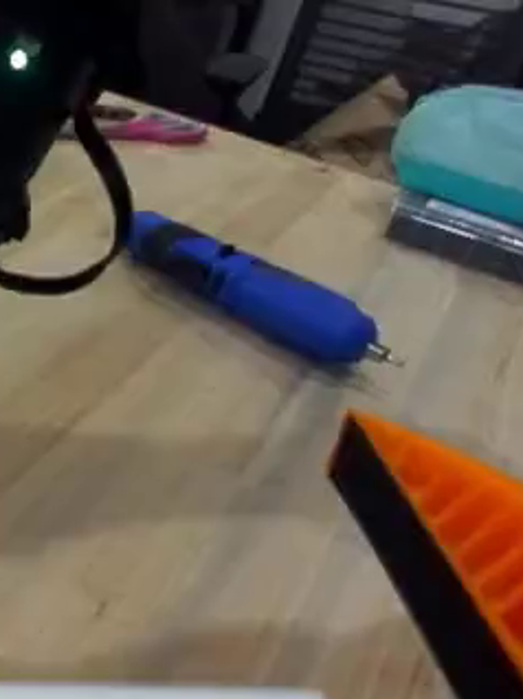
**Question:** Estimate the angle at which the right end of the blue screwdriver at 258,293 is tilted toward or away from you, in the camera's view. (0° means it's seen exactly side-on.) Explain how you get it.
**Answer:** Ends: right 400,364; left 128,227
Axis, left to right (right, down, forward): (0.82, 0.48, -0.31)
Result: toward by 21°

